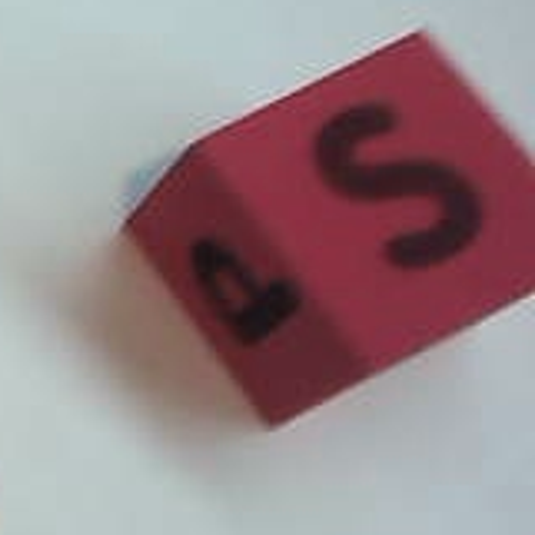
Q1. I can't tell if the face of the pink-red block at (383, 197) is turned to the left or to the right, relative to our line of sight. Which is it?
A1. right

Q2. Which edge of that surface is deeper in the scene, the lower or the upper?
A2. upper

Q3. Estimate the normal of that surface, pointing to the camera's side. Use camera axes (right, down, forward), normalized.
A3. (0.31, -0.30, -0.90)

